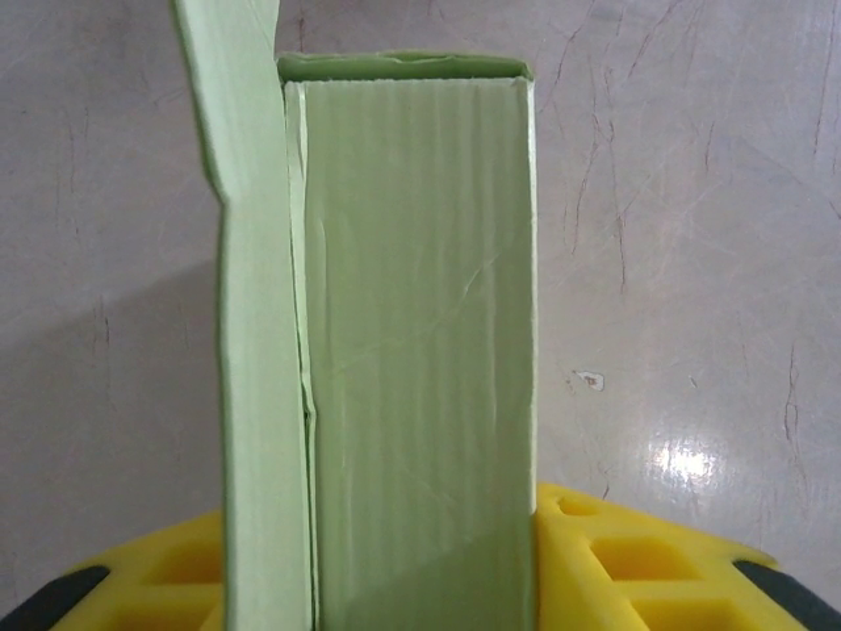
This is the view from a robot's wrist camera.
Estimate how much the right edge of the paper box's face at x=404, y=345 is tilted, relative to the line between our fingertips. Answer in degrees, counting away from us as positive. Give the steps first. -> Normal (right, down, forward): x=0.03, y=0.00, z=-1.00
Line between the fingertips: x=1.00, y=-0.01, z=0.01
Result: 1
